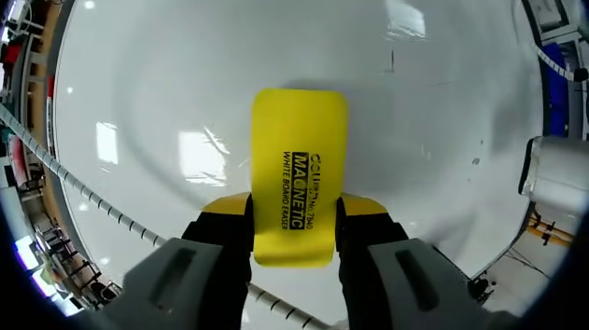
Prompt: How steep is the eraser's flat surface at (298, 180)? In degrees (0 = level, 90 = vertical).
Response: 5 deg

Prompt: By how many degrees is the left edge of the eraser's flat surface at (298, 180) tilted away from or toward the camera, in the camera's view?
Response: toward by 4 deg

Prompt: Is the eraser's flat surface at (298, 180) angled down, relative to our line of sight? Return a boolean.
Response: true

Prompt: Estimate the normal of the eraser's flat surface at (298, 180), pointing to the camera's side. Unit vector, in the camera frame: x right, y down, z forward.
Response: (0.04, 0.18, -0.98)

